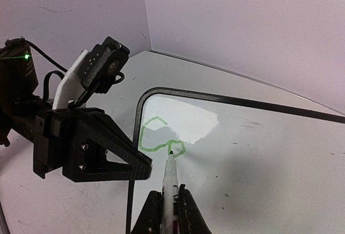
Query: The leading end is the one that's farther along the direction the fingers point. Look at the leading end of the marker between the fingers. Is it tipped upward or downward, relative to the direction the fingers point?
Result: downward
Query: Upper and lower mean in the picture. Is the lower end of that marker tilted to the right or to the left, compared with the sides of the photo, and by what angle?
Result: to the left by 1 degree
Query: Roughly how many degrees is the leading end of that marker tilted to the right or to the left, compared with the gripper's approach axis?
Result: to the right by 1 degree
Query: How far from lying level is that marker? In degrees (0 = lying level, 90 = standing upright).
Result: 24 degrees
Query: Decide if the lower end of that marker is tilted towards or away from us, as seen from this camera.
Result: towards us
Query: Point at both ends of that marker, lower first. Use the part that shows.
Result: (169, 233) and (171, 151)
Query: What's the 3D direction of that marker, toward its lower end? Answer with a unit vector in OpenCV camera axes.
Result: x=0.00, y=0.30, z=-0.95
